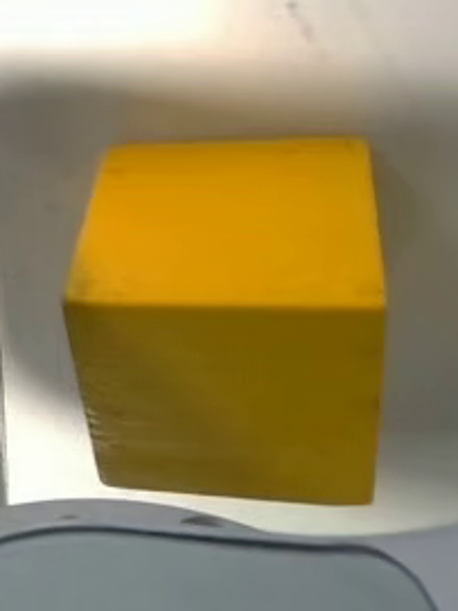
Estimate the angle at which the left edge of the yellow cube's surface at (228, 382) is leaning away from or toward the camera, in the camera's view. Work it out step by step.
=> Normal (right, down, forward): (-0.01, 0.65, -0.76)
Result: 2° away from the camera
